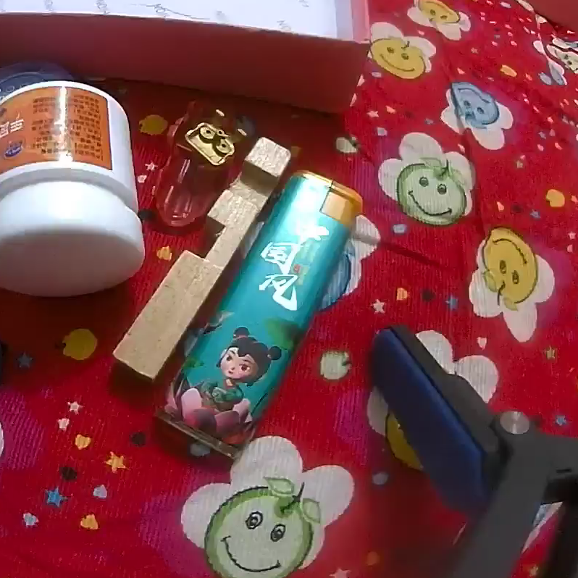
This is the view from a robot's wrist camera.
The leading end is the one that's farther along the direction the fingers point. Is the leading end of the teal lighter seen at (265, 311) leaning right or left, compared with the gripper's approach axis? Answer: Right
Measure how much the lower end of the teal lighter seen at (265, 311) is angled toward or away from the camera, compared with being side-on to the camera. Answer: 24° toward the camera
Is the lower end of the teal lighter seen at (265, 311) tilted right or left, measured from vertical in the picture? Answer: Left
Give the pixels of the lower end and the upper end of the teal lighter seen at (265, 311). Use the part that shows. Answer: (193, 439) and (328, 178)
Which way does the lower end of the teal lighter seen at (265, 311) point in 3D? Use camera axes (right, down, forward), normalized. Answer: [-0.39, 0.82, -0.42]
